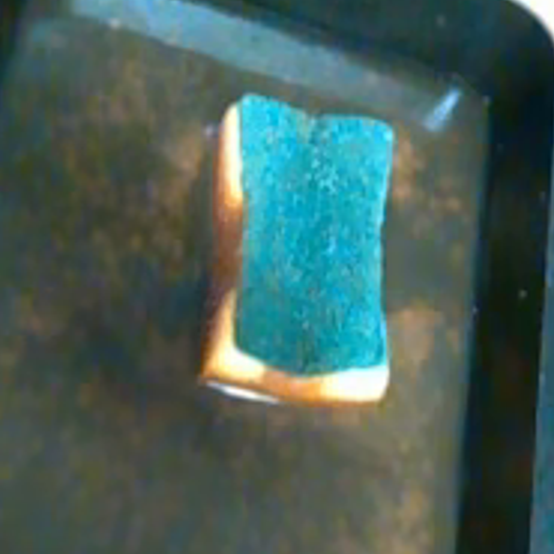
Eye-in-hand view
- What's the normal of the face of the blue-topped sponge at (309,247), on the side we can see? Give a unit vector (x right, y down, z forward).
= x=0.25, y=-0.43, z=-0.87
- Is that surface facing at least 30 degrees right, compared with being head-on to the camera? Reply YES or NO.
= NO
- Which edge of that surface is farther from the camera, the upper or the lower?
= the upper edge
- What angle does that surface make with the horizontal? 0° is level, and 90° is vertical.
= 3 degrees
